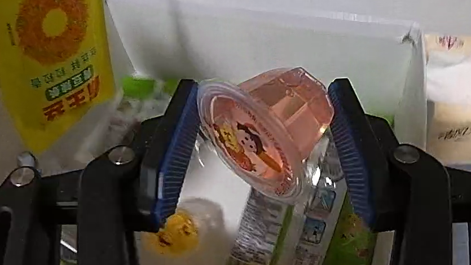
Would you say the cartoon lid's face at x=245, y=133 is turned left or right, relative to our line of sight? left
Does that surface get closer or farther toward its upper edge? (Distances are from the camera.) closer
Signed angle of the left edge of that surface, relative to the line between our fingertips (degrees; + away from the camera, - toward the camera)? 32
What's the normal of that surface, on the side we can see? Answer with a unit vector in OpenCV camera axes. x=-0.58, y=0.42, z=-0.69
